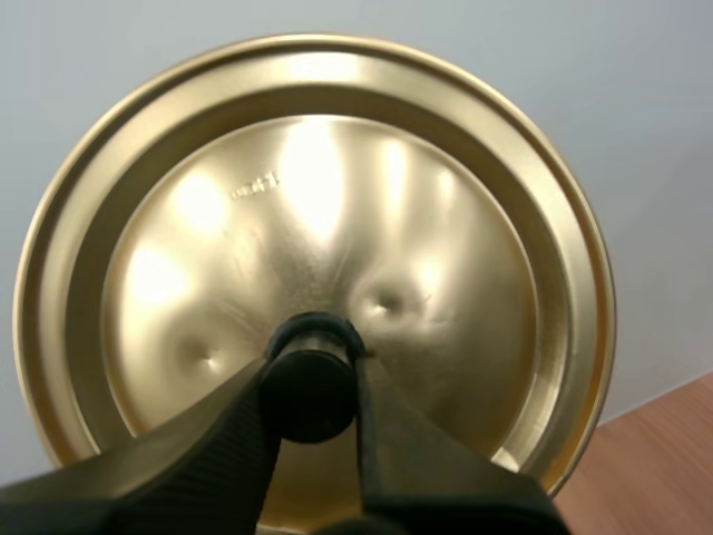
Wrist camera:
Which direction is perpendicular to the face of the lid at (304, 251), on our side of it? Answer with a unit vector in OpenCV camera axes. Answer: [0.00, 0.03, -1.00]
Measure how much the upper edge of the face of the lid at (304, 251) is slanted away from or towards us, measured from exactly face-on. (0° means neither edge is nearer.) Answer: 0 deg
